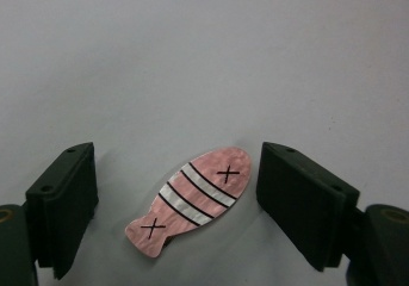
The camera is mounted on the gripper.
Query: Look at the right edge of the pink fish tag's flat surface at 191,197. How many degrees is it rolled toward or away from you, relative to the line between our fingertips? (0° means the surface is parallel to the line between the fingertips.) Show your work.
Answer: Normal (right, down, forward): [0.21, -0.38, -0.90]
Line between the fingertips: [0.98, 0.00, 0.18]
Result: Away from me by 3°
